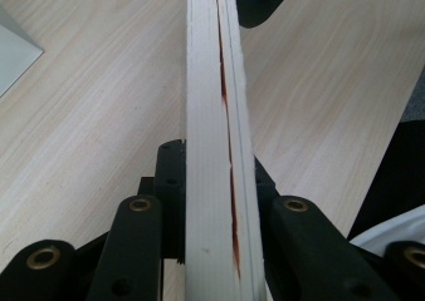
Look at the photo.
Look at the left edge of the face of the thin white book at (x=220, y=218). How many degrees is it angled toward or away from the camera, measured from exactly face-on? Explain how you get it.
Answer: Normal (right, down, forward): (0.15, -0.47, -0.87)
Result: 11 degrees toward.
